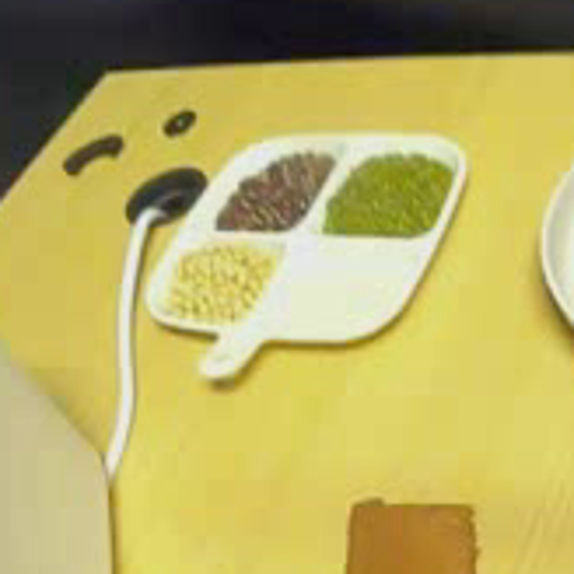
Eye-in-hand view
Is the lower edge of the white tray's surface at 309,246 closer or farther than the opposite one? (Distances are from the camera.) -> Closer
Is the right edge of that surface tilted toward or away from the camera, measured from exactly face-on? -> Toward the camera
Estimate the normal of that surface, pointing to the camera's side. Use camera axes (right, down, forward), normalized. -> [-0.37, -0.68, -0.64]
